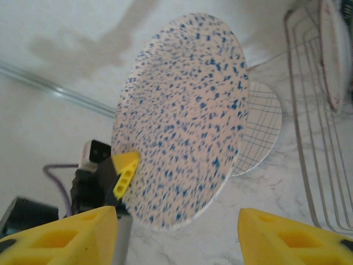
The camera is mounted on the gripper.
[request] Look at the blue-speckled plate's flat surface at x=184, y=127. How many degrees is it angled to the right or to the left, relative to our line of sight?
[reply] 50 deg left.
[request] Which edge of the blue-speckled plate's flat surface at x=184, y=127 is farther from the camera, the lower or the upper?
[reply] Upper.
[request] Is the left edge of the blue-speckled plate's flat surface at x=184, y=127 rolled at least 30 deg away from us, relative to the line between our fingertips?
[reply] Yes.
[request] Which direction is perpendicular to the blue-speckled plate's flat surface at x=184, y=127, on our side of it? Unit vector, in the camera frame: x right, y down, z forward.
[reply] (-0.77, -0.18, -0.61)
